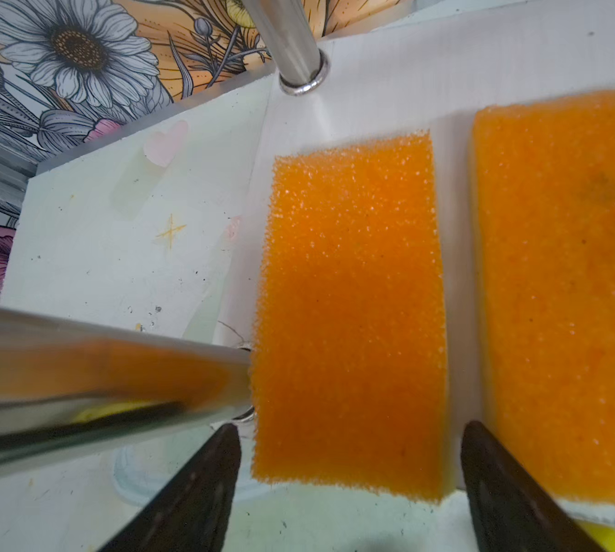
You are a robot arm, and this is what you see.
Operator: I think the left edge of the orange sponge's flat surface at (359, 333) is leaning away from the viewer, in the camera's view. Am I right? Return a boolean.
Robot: true
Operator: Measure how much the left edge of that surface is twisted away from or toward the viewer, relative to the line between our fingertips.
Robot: away from the viewer by 15°
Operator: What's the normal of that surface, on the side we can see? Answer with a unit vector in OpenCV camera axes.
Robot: [-0.38, -0.26, -0.89]
